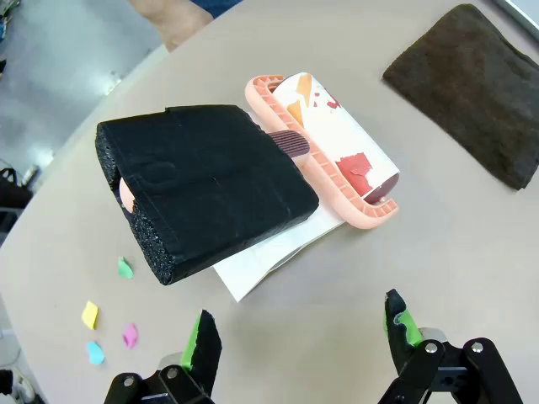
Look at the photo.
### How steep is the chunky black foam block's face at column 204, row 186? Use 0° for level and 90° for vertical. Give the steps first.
Normal (right, down, forward): (0.41, -0.57, -0.71)
Up: (-0.19, -0.21, -0.96)
Result: 44°

